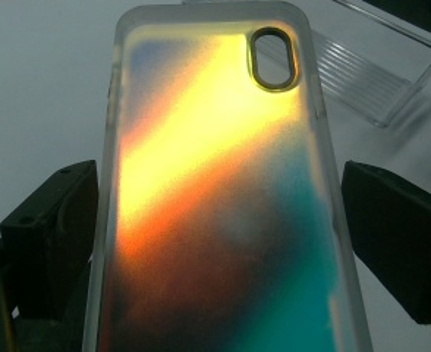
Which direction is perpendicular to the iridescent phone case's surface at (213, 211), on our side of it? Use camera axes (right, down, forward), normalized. (0.04, -0.37, -0.93)
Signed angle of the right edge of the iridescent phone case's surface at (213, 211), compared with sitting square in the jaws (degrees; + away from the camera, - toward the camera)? -3
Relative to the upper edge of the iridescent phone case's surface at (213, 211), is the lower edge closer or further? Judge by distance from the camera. closer
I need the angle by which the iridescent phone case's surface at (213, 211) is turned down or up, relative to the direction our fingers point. 39° up
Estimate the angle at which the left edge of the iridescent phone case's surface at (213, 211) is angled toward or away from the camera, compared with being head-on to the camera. 2° toward the camera
